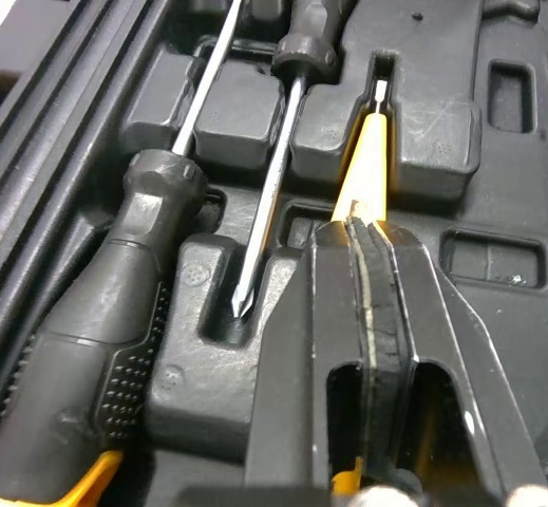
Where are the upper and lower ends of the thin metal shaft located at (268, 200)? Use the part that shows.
(300, 77) and (237, 317)
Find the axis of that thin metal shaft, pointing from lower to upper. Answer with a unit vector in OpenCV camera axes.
x=0.22, y=-0.90, z=0.37
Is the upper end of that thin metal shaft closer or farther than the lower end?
farther
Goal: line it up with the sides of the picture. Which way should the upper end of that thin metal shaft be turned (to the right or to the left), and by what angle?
turn it to the left by 15 degrees
